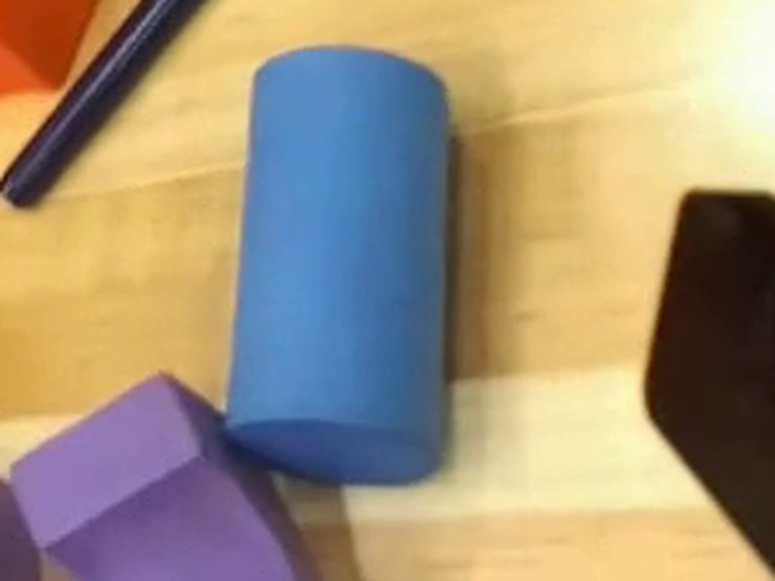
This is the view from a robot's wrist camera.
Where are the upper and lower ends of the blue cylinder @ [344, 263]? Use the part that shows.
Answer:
[348, 49] and [339, 483]
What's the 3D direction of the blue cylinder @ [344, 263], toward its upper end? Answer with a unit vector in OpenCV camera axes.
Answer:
x=0.03, y=-0.93, z=0.37
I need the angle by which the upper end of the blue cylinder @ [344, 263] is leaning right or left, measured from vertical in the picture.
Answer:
Right by 1 deg.
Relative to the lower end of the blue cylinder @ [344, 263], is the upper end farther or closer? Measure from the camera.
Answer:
Farther.
